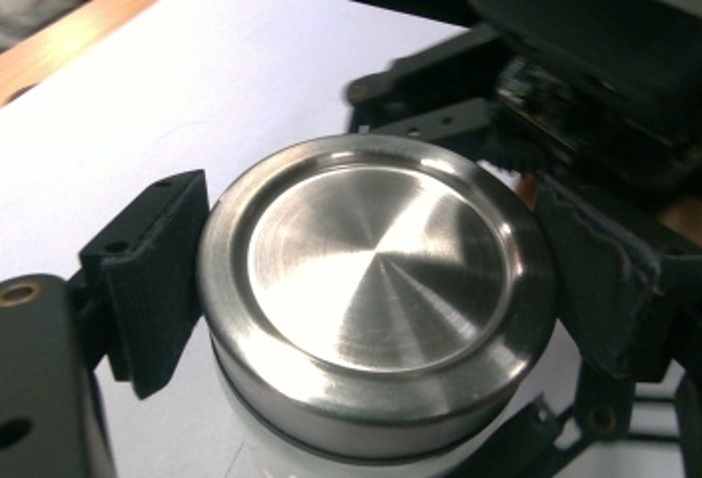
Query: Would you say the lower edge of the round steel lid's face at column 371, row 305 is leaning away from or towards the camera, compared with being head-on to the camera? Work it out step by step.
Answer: Normal (right, down, forward): (0.05, -0.55, -0.84)
Result: towards the camera
